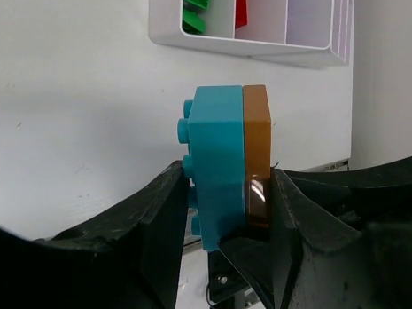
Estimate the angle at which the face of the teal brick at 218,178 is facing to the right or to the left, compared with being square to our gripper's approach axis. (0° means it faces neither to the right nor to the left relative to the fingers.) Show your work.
Normal (right, down, forward): [-0.02, 0.47, -0.88]
Fingers: [0.07, -0.81, 0.59]
Result: right by 5 deg
